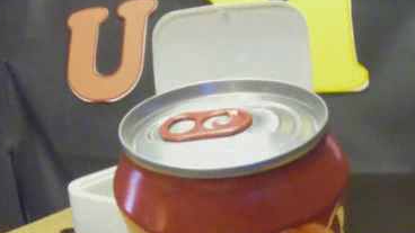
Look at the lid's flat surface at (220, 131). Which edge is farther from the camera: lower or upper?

Upper.

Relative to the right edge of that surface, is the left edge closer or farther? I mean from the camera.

Farther.

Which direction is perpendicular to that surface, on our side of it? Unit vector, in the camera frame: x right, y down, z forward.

x=-0.15, y=-0.85, z=-0.51

